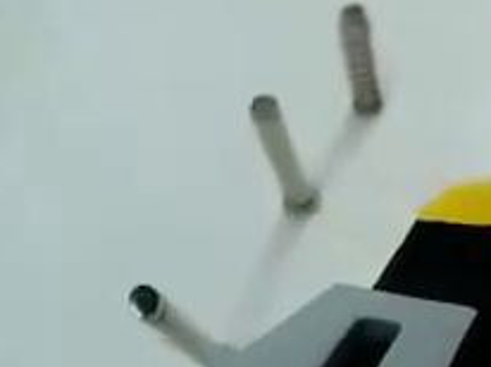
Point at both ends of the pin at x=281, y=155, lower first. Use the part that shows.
x=307, y=213 and x=259, y=96
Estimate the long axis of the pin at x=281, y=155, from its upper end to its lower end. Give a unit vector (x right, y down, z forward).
[0.30, 0.60, 0.75]
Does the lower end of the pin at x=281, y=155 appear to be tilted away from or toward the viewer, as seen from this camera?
Away
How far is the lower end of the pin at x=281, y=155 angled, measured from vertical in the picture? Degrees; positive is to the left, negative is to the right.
-22
